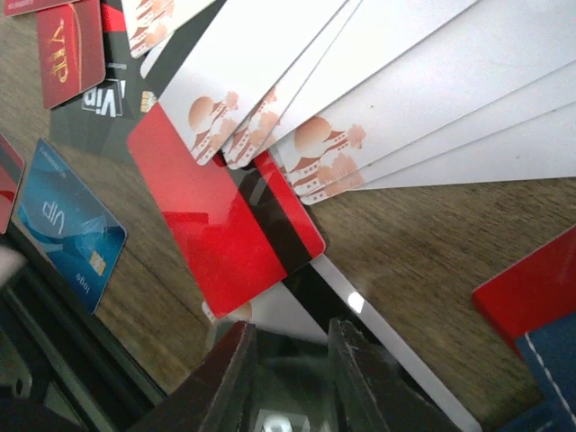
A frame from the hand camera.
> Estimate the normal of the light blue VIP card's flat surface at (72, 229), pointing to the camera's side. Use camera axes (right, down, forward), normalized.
[-0.49, 0.07, -0.87]
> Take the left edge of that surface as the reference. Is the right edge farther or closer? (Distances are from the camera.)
Closer.
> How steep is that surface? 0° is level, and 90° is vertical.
1°.
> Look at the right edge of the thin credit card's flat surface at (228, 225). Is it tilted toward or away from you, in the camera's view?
Toward me.
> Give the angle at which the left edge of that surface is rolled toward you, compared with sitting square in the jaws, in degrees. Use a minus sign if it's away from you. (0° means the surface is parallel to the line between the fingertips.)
-28
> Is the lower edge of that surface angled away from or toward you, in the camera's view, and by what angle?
6° away from me.
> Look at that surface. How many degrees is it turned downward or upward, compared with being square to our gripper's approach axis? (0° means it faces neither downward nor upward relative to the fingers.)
21° upward.
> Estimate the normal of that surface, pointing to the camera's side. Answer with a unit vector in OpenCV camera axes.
[-0.48, 0.07, -0.88]
